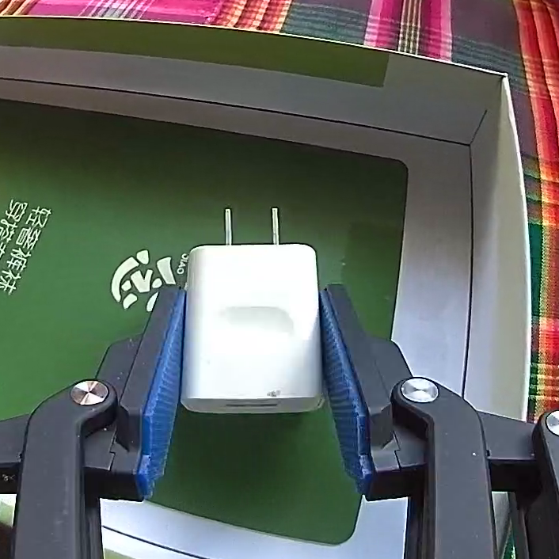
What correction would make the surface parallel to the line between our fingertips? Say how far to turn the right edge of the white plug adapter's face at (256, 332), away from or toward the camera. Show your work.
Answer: Normal (right, down, forward): (0.03, -0.41, -0.91)
Line between the fingertips: (1.00, 0.00, 0.07)
Result: Turn it away from the camera by 2 degrees
